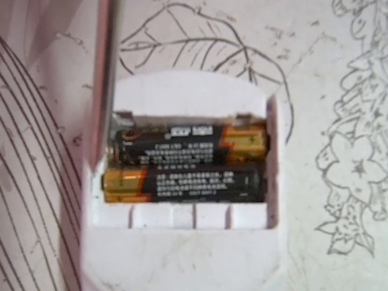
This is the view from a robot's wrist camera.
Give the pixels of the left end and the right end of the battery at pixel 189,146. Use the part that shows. 111,149 and 268,142
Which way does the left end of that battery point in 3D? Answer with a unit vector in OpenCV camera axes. x=-1.00, y=0.04, z=-0.03
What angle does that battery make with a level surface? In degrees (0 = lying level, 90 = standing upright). 0°
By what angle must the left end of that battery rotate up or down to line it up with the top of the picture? turn it up by 3°
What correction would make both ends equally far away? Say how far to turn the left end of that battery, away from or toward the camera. turn it away from the camera by 1°
